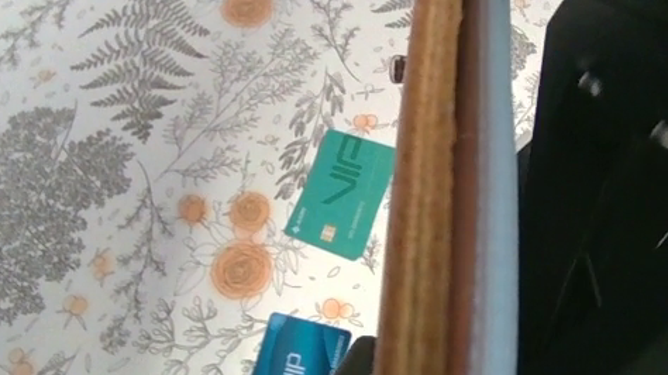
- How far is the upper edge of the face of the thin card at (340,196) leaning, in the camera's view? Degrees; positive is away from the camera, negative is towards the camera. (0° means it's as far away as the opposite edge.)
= 20
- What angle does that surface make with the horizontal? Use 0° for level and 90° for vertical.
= 0 deg.
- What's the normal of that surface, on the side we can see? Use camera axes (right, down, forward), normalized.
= (-0.04, -0.36, -0.93)
